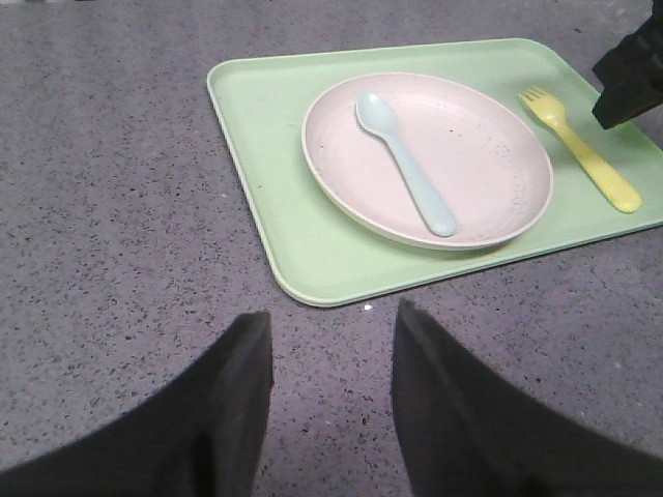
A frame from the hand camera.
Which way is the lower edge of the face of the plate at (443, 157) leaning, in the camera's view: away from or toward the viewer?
Toward.
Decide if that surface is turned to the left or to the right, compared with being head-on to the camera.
Right.
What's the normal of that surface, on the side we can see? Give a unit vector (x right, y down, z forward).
x=0.11, y=-0.60, z=-0.79
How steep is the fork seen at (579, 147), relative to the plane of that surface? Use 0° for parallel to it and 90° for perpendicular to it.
1 degree.
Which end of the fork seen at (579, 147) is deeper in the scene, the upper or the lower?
Upper.
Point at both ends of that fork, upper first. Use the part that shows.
(528, 87) and (634, 211)
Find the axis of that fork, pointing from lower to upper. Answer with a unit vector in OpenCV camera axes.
x=-0.26, y=-0.77, z=0.57
